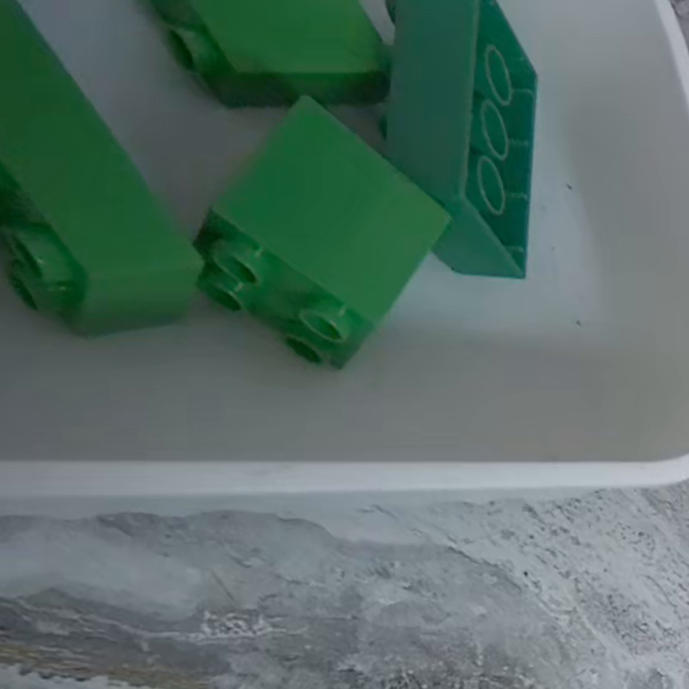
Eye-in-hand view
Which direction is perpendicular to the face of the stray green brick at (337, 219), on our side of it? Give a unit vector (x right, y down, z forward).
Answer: (0.26, -0.37, -0.89)
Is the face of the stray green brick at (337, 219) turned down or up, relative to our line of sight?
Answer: Up.
